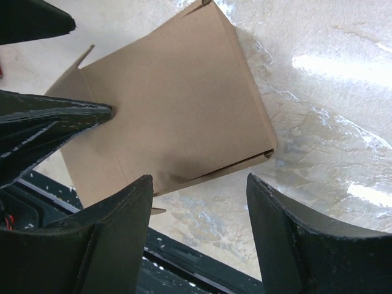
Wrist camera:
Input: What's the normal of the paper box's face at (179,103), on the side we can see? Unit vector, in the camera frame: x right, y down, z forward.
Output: x=-0.18, y=0.07, z=-0.98
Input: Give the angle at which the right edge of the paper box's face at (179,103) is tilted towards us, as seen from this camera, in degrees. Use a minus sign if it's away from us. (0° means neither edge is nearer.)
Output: 14
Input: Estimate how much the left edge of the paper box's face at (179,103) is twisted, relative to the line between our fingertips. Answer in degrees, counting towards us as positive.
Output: -9
